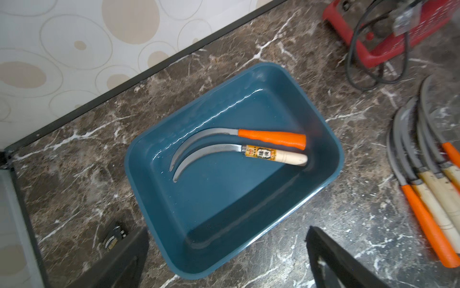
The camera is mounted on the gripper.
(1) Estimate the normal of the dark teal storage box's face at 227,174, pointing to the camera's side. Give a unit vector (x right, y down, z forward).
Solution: (0.00, -0.20, -0.98)
